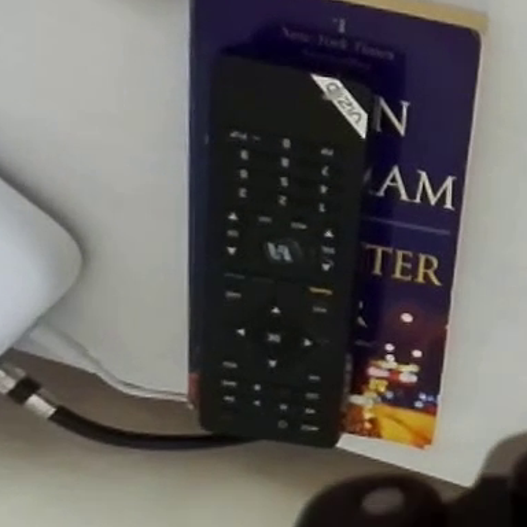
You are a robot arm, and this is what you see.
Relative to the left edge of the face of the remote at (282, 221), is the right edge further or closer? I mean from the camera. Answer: Closer
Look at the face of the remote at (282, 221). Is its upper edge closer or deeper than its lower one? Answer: Closer
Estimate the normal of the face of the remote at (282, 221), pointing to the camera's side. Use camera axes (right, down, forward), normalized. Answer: [-0.34, 0.48, -0.81]
